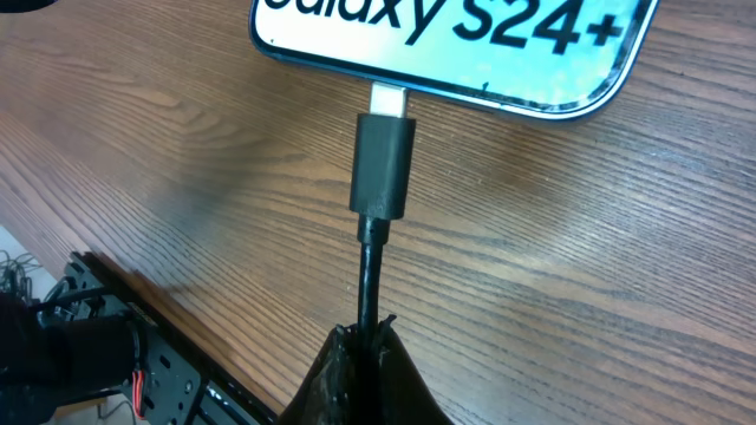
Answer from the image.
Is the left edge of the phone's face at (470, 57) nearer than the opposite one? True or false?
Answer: False
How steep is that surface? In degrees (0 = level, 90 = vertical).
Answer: 7 deg
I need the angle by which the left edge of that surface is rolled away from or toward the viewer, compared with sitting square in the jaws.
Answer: 25 deg away
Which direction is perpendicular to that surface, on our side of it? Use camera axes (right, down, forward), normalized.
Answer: [-0.42, 0.01, -0.91]
